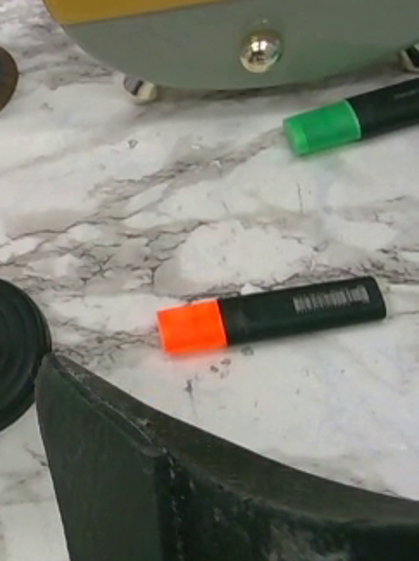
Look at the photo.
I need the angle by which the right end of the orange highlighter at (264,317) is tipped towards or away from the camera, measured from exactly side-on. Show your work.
Ends: right (383,297); left (160,334)
Axis, left to right (right, down, forward): x=0.98, y=-0.20, z=0.04
Result: 5° away from the camera
